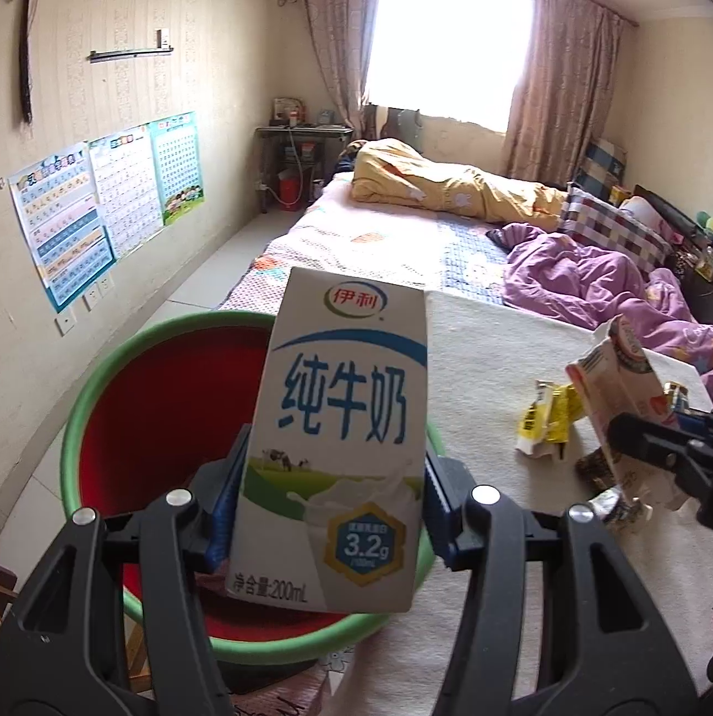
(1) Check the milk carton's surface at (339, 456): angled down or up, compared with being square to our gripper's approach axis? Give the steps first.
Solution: Normal (right, down, forward): x=0.15, y=-0.39, z=-0.91
Fingers: x=-0.08, y=-0.30, z=0.95
Result: up
